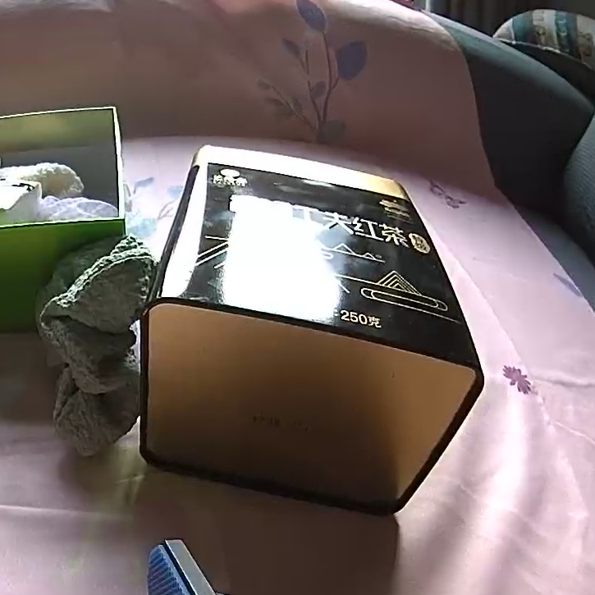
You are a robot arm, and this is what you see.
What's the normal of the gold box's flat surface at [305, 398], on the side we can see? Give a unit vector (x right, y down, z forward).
[0.01, 0.58, -0.81]
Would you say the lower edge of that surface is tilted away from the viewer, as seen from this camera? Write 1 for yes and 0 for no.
1
